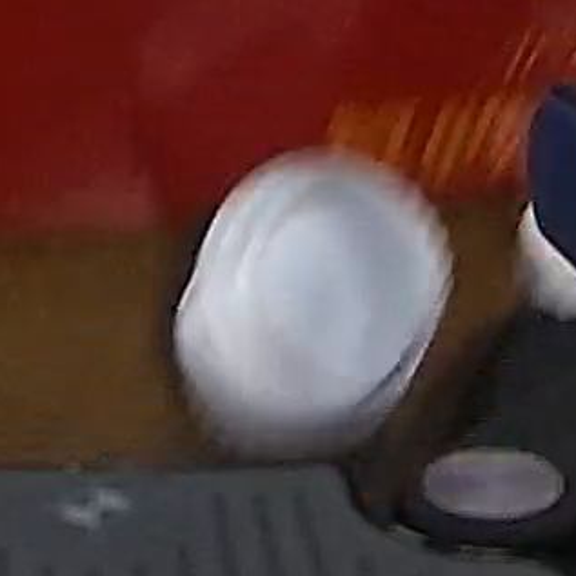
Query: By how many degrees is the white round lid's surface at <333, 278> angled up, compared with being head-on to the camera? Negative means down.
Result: 14
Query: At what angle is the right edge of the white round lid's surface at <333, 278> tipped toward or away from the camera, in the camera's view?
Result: 11 degrees toward
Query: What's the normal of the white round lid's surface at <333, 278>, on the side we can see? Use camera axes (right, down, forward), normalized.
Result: (-0.21, -0.24, -0.95)
